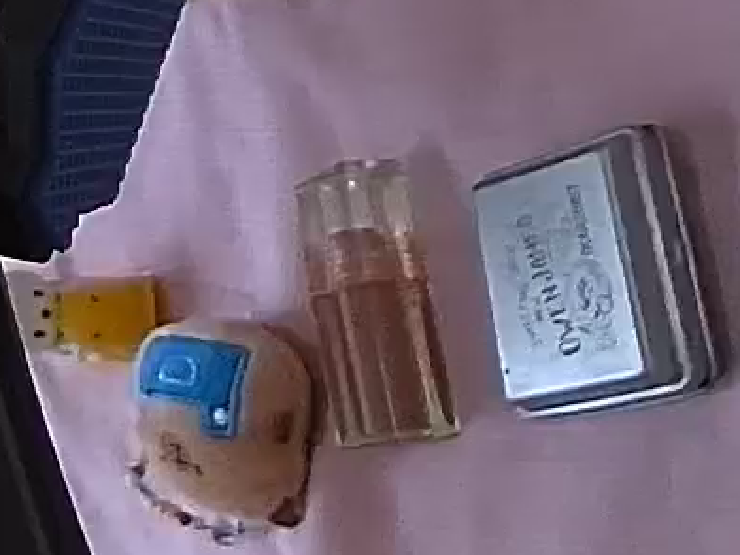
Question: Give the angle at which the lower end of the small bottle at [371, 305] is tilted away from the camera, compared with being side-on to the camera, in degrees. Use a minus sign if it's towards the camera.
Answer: -7

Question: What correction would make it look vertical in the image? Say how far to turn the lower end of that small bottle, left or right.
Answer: Turn it left by 13 deg.

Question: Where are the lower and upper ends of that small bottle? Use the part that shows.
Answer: [404, 443] and [341, 163]

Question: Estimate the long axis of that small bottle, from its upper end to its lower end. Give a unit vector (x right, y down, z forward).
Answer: x=0.18, y=0.97, z=-0.14

